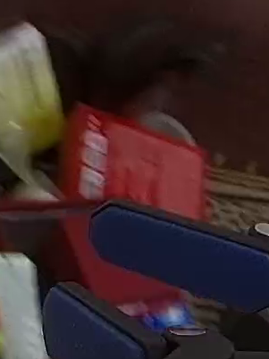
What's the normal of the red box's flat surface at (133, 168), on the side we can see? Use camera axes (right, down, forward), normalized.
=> (0.50, -0.39, -0.77)
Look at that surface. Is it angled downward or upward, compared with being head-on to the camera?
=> Up
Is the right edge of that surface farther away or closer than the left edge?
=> Farther away
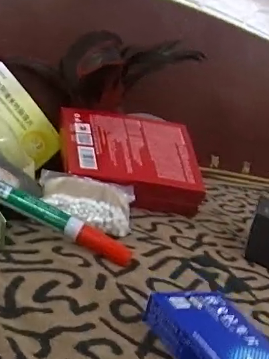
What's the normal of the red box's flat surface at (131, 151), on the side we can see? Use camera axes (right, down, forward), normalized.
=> (0.25, -0.68, -0.69)
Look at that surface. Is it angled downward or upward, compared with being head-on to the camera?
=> Up
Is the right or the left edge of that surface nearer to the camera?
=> Left
